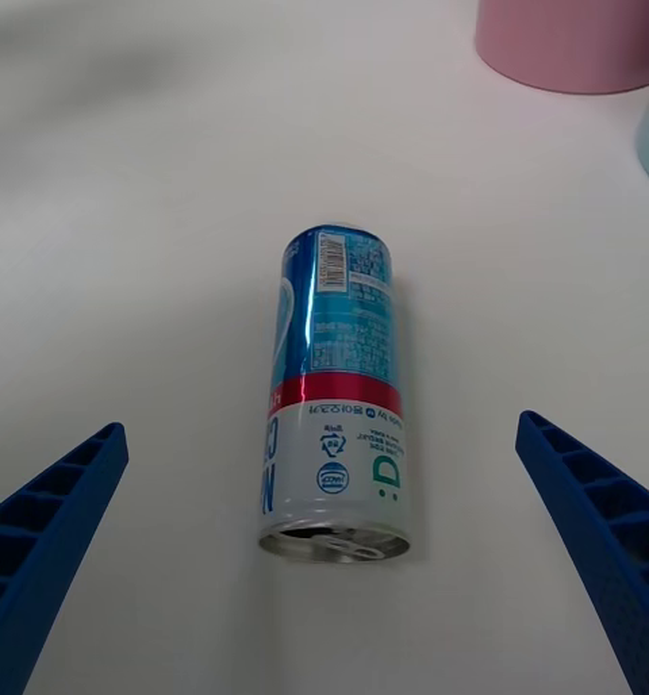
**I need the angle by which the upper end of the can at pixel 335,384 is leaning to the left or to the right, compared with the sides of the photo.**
1° to the left

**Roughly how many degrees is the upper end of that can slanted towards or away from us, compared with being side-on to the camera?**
30° away from us

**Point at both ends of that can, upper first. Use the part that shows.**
332,225 and 337,561

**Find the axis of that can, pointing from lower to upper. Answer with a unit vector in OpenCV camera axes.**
(0.00, -0.86, 0.52)

